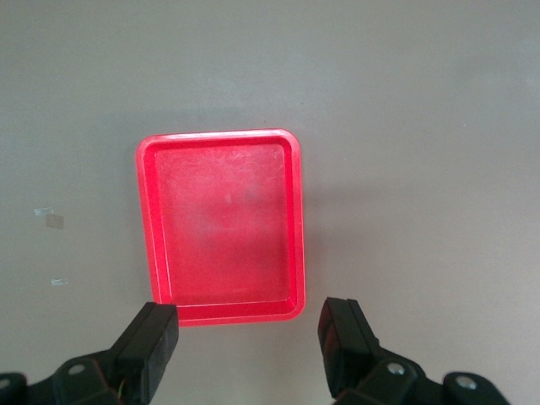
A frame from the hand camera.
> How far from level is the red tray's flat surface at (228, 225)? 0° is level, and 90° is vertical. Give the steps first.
Normal (right, down, forward): (0.02, 0.18, -0.98)
Up: (0.02, 0.18, -0.98)
Result: 0 degrees
